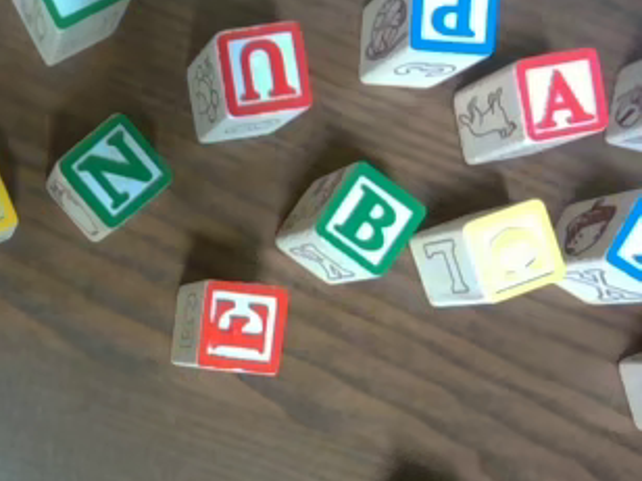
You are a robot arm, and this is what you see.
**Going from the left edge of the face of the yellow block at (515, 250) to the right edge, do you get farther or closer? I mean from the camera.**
farther

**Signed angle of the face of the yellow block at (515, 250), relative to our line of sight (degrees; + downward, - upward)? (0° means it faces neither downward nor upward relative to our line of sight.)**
-7

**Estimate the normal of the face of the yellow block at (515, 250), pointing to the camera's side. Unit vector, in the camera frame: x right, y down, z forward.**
(0.45, -0.12, -0.89)

